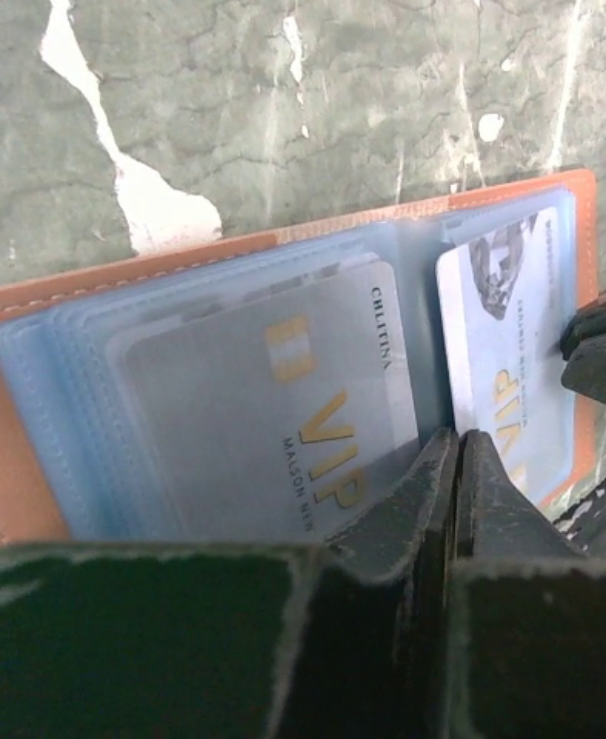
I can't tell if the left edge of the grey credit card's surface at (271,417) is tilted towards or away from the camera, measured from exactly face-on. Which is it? towards
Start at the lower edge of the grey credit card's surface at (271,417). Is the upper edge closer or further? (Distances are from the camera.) closer
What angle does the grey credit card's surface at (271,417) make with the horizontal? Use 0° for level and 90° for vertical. 3°
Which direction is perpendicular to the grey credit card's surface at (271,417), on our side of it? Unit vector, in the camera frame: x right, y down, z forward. (0.48, 0.19, -0.85)
